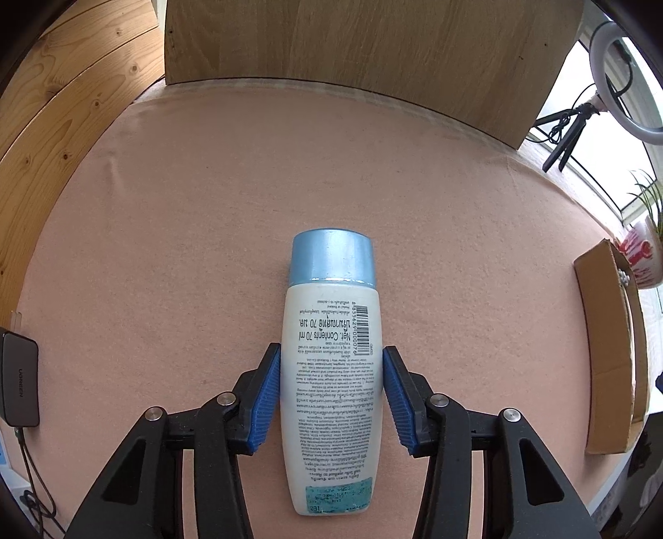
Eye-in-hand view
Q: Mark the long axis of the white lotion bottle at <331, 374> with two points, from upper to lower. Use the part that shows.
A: <330, 228> and <334, 515>
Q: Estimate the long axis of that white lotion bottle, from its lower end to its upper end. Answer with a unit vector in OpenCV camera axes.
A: (-0.01, -0.93, 0.37)
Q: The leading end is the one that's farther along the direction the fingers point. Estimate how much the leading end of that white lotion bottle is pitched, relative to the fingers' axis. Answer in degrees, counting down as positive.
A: -56
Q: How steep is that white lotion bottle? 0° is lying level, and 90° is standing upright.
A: 3 degrees
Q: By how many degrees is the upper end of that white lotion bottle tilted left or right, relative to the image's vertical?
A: left by 1 degree
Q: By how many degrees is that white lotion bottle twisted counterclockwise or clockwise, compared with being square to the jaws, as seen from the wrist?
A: counterclockwise by 1 degree
